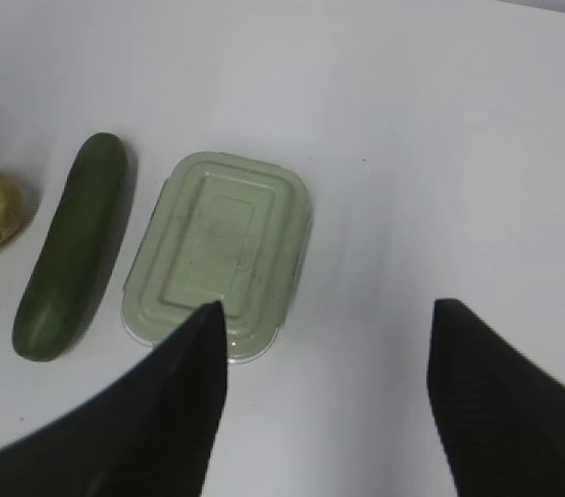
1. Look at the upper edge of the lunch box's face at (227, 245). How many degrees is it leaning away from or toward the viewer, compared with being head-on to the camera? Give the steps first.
Normal (right, down, forward): [0.02, -0.34, -0.94]
Result: away from the viewer by 20°
